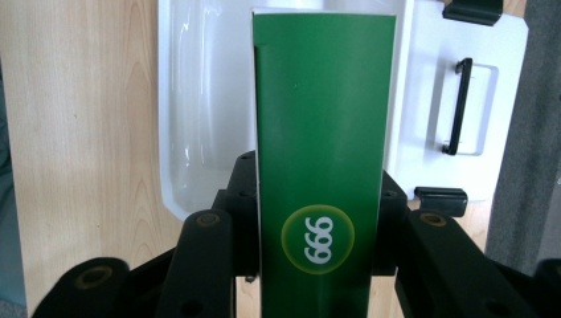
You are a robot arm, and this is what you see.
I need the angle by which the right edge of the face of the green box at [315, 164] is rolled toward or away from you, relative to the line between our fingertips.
0 deg

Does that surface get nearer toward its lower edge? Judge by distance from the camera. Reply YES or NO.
NO

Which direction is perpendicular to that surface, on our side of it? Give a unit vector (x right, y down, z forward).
(0.01, 0.27, -0.96)

